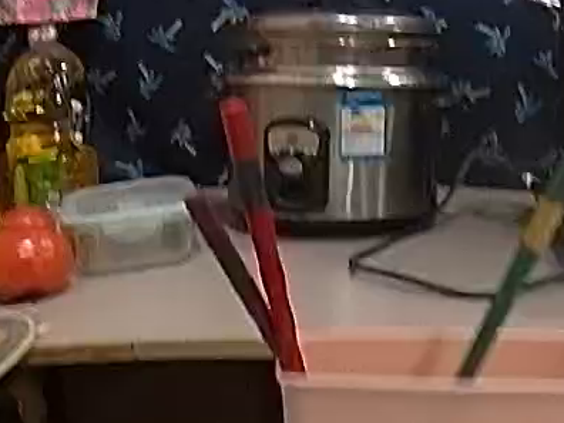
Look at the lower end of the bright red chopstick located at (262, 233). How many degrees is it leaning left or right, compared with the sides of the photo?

13° right

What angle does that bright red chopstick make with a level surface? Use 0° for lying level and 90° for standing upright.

80°

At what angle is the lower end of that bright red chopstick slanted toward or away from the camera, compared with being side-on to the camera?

14° away

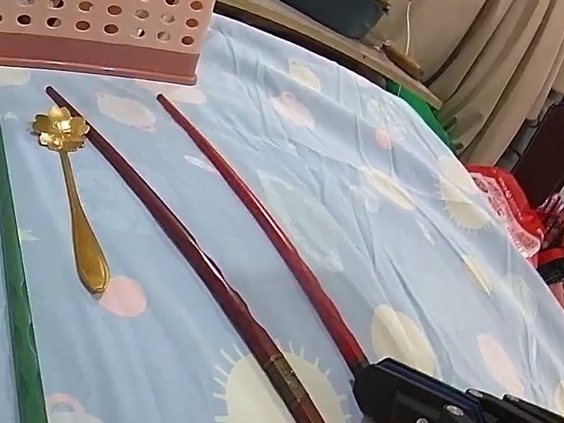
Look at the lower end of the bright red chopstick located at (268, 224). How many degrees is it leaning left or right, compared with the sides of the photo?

36° right

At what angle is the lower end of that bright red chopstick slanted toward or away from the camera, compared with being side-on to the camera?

34° toward

